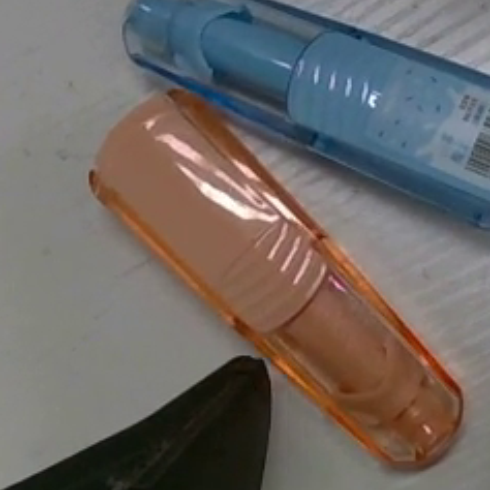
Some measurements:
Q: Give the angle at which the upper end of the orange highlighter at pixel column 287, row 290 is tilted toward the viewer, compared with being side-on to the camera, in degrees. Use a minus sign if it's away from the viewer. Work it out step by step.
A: Ends: upper column 122, row 119; lower column 442, row 452
Axis, lower to upper (right, down, forward): x=-0.67, y=-0.72, z=0.18
Result: -7
